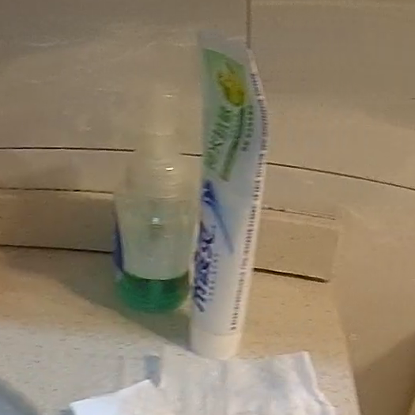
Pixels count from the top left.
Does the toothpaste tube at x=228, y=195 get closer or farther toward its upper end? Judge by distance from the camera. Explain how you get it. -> Ends: upper x=235, y=35; lower x=211, y=357
Axis, lower to upper (right, down, forward): (0.09, -0.94, -0.33)
Result: Closer.
